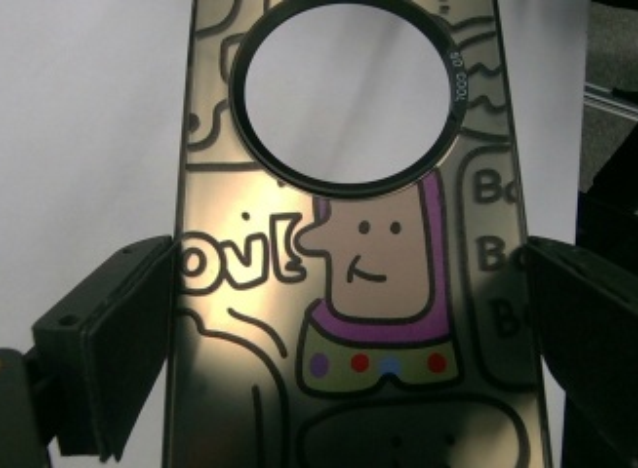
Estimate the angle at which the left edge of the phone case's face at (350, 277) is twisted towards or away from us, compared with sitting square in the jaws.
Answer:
Away from us by 1 degree.
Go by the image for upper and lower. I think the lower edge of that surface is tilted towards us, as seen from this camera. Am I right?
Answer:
Yes.
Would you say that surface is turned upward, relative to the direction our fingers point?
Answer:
Yes.
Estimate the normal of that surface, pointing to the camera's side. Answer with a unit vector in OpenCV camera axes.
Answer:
[0.01, -0.25, -0.97]
